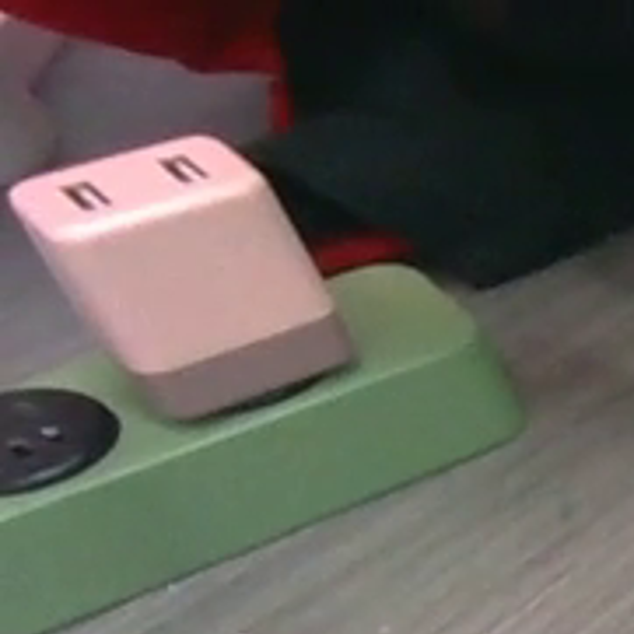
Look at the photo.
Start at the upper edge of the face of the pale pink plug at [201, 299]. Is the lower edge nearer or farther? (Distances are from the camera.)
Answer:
farther
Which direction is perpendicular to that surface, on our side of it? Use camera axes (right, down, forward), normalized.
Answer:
[0.30, 0.41, -0.86]
